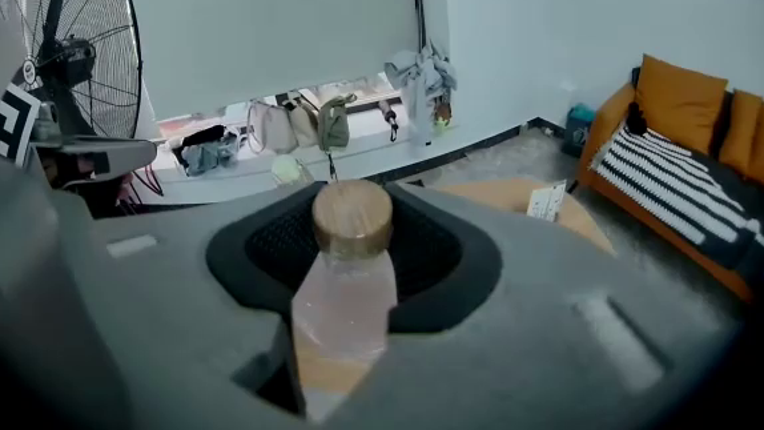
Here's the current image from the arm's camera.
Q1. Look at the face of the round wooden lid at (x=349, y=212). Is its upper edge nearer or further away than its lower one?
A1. Further away.

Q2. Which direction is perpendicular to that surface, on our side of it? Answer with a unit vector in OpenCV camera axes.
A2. (0.04, -0.37, -0.93)

